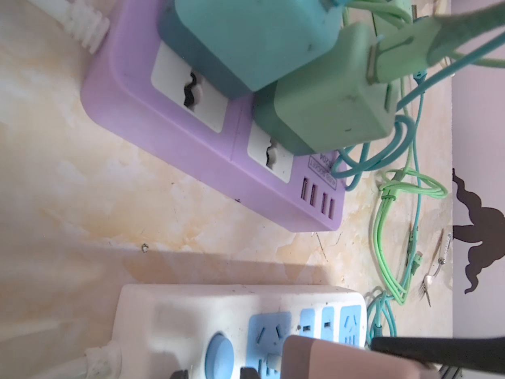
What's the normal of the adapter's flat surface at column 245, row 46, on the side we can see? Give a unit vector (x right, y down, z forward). x=-0.21, y=0.92, z=-0.33
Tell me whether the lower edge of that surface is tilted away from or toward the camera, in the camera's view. away
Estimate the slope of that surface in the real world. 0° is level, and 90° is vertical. 88°
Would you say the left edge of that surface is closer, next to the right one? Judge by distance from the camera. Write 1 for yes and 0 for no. 0
